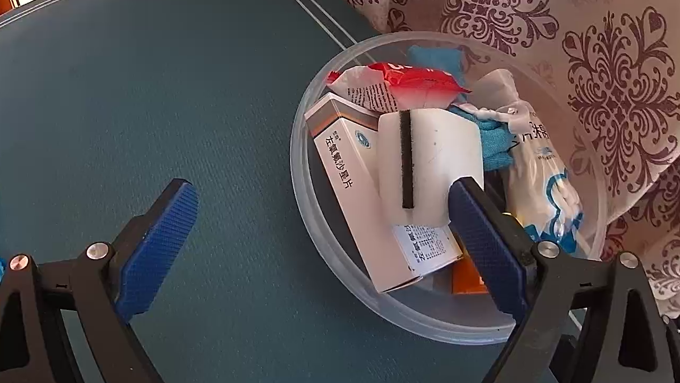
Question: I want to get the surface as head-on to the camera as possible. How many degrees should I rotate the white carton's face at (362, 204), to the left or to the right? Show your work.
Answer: Normal (right, down, forward): (-0.55, -0.12, -0.82)
Result: turn it right by 30 degrees

